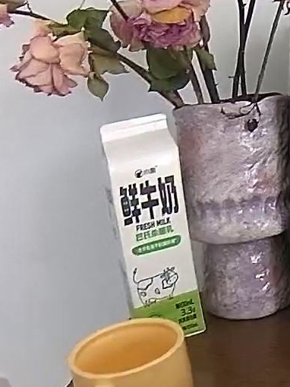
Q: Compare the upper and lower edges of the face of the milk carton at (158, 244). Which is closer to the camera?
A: upper
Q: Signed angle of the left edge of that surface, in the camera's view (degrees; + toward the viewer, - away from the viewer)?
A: 12
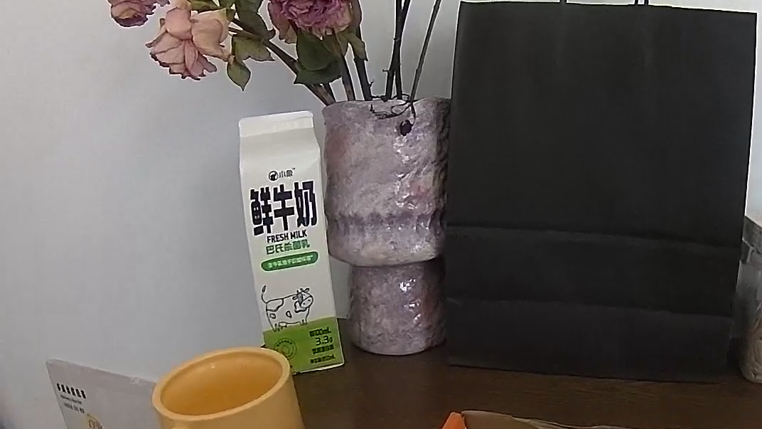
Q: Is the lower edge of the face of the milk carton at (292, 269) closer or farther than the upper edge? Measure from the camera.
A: farther
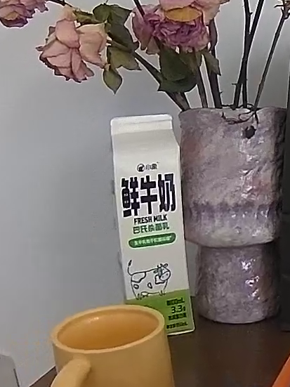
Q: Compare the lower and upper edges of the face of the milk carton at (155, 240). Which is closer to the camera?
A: upper
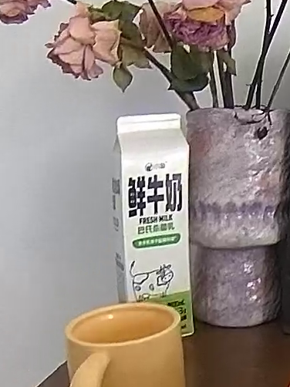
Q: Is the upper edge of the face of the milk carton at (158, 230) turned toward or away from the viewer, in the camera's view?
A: toward
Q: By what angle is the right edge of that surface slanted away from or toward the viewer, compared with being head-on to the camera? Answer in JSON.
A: {"direction": "away", "degrees": 13}
